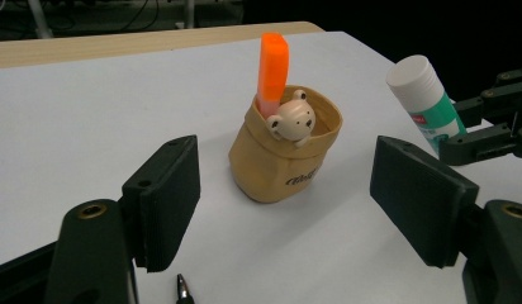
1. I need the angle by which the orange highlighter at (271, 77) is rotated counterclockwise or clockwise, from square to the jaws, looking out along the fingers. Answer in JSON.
{"direction": "clockwise", "degrees": 7}
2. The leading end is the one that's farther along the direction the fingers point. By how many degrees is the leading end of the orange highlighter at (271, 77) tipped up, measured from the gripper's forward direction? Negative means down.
-66
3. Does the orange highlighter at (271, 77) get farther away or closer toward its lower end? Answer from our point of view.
farther away
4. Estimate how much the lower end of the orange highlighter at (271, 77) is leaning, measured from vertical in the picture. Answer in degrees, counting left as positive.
8
